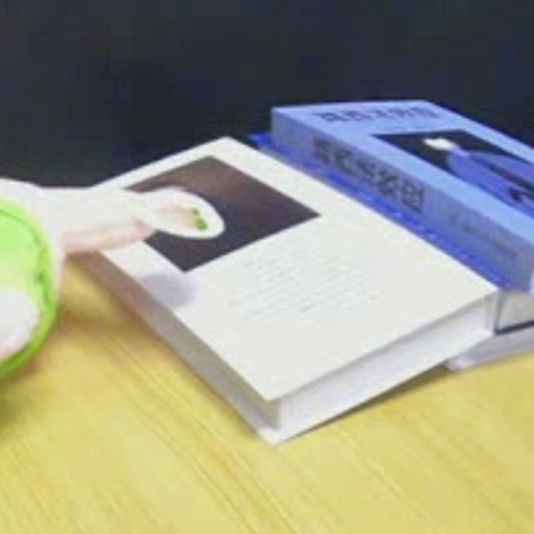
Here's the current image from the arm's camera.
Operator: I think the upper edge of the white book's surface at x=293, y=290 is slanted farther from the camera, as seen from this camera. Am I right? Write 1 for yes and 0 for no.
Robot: 1
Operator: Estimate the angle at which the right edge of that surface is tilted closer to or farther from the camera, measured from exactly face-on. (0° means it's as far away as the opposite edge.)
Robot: Closer by 7 degrees.
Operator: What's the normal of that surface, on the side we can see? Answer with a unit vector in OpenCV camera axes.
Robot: (-0.10, -0.80, -0.59)
